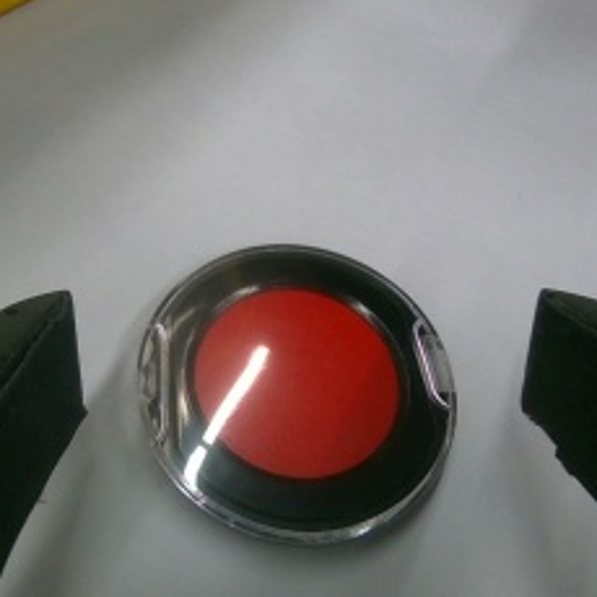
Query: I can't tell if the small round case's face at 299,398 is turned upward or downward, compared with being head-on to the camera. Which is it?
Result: Up.
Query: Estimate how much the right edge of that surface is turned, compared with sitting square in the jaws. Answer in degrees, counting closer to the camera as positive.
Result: -5
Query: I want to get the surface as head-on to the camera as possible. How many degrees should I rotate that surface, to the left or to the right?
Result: Turn it left by 11 deg.
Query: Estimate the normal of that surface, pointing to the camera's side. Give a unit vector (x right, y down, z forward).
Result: (0.17, -0.49, -0.86)
